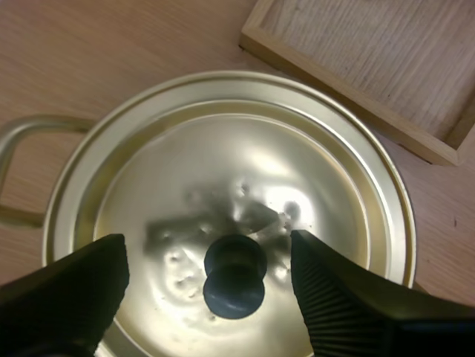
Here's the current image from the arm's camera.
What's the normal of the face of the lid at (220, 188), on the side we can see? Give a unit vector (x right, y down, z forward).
(0.02, 0.12, -0.99)
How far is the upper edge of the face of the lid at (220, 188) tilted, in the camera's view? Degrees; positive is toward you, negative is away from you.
9
